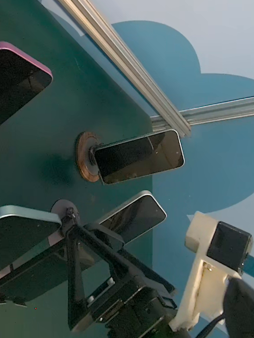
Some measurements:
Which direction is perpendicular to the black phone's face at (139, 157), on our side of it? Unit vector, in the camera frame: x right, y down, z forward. x=0.00, y=0.55, z=-0.83
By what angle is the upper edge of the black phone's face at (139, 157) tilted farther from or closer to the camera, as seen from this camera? 31 degrees closer to the camera
